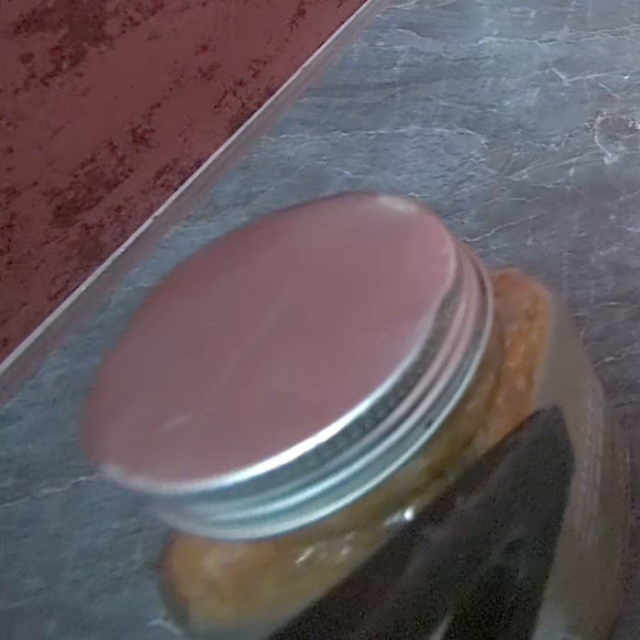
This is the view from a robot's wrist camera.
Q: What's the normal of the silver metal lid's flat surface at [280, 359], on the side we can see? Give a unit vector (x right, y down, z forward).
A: x=-0.42, y=-0.50, z=-0.76
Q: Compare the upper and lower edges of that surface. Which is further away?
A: the upper edge
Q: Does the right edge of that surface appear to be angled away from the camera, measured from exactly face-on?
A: nope
